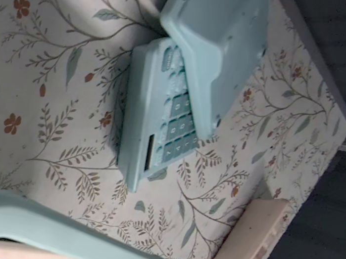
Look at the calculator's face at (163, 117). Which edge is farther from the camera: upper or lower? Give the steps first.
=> Normal (right, down, forward): [0.89, 0.21, -0.41]
Result: Lower.
